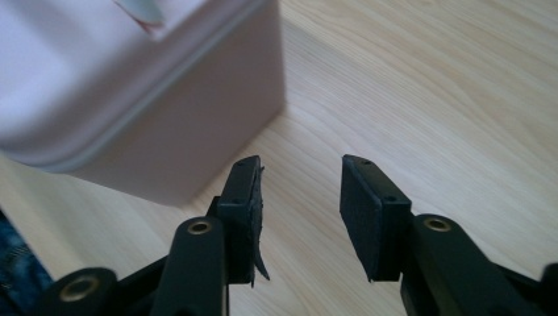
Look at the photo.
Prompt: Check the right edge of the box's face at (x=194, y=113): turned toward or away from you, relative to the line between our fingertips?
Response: Away from me.

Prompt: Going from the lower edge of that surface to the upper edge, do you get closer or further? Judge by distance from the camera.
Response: Closer.

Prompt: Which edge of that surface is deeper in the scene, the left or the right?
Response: The right edge.

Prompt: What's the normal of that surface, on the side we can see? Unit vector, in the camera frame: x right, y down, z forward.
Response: (0.73, 0.63, -0.27)

